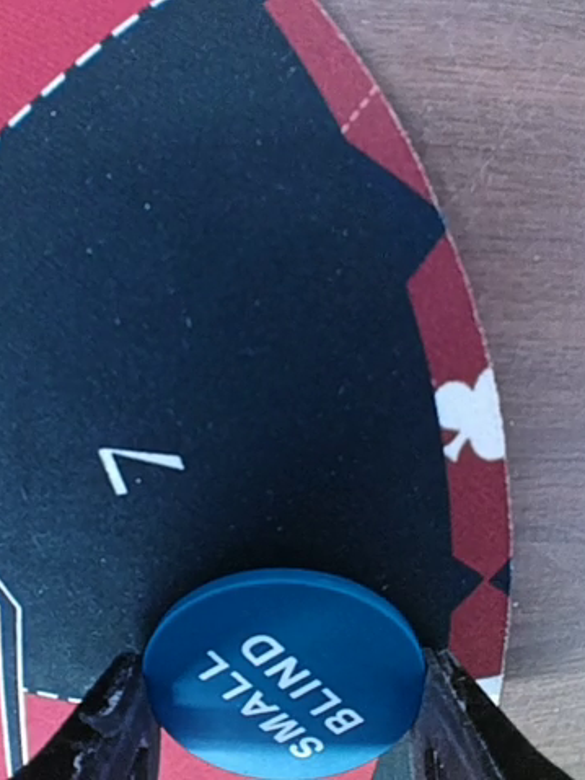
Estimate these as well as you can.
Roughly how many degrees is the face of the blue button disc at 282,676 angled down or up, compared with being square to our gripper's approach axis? 15° up
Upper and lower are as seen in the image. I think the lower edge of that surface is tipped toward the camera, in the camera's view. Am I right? no
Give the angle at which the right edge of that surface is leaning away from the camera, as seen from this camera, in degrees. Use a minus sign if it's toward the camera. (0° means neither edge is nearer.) -3
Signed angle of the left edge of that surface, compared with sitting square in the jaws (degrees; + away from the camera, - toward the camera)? 2
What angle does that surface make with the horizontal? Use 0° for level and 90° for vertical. 4°
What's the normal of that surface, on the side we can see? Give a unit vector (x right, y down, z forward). (-0.02, 0.16, -0.99)
